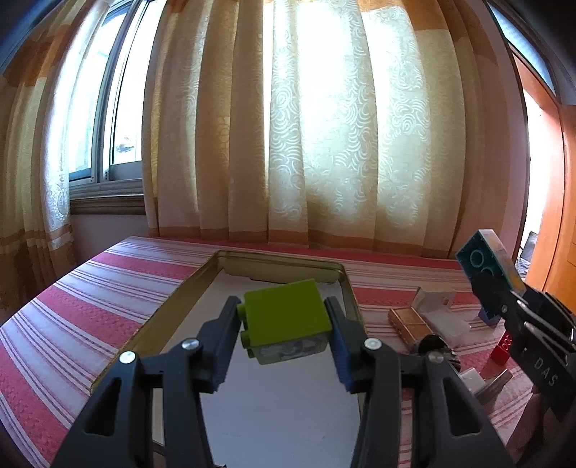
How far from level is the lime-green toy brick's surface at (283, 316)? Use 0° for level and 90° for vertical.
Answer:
27°
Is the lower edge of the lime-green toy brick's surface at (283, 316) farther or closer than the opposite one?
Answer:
Closer
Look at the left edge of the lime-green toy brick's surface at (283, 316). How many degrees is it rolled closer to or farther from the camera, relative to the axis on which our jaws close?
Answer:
3° farther
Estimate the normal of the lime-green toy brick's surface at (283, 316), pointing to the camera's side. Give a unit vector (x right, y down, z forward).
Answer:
[-0.02, -0.74, -0.67]
